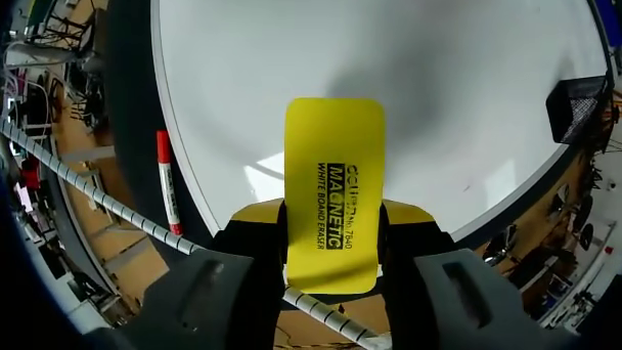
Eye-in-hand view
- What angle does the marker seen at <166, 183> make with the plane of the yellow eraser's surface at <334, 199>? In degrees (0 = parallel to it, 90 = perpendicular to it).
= 7 degrees.
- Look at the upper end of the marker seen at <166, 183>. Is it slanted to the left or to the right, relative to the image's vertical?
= To the left.
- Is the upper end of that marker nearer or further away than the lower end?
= Nearer.
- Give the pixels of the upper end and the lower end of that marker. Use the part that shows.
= <162, 131> and <177, 235>
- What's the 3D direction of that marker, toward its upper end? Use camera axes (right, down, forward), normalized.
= x=0.01, y=-0.96, z=-0.28
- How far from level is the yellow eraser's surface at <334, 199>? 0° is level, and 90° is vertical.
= 8 degrees.
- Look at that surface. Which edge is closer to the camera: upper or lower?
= The upper edge.
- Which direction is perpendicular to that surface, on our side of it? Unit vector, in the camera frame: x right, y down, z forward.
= x=-0.09, y=0.16, z=-0.98
